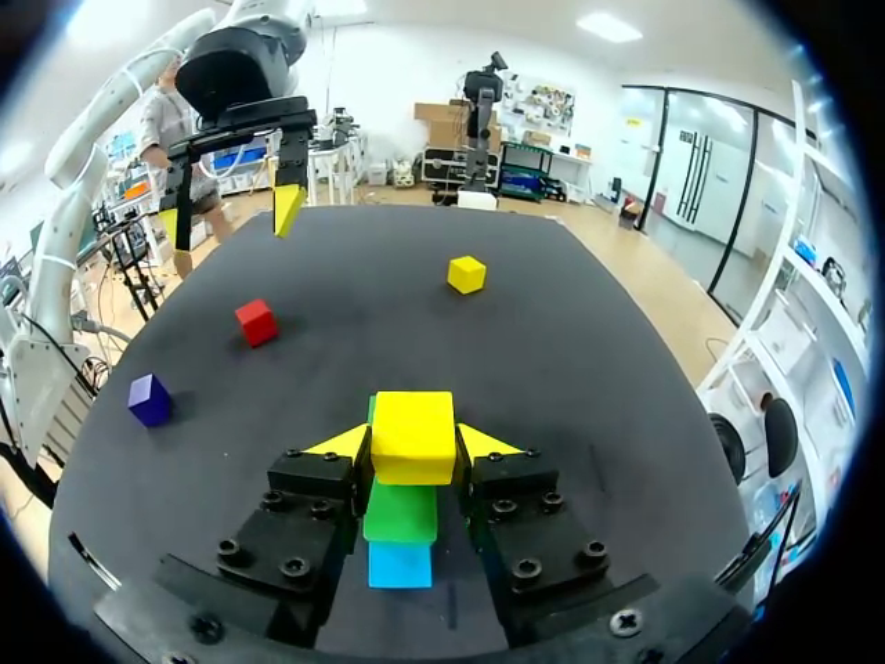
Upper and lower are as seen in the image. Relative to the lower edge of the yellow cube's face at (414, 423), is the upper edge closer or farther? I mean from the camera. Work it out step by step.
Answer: Normal (right, down, forward): [0.06, -0.83, -0.55]
Result: Farther.
